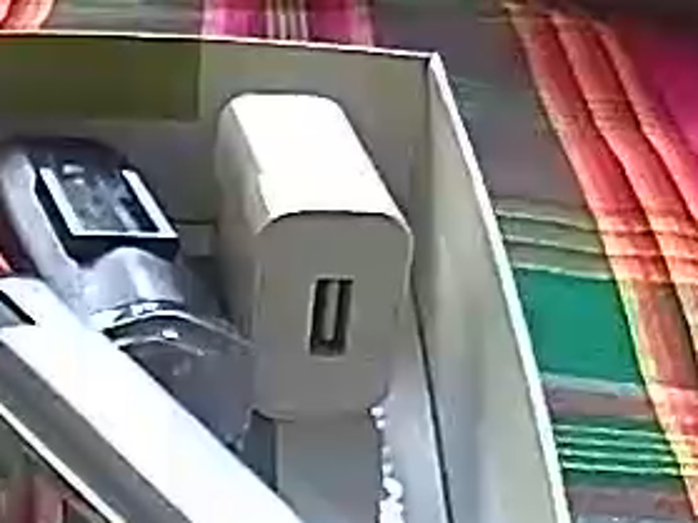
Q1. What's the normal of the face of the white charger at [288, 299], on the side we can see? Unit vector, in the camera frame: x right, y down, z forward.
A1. x=0.20, y=0.48, z=-0.86

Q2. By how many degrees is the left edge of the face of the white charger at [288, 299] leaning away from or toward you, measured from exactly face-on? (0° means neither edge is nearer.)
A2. 11 degrees toward me

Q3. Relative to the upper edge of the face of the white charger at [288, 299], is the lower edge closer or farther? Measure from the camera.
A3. farther

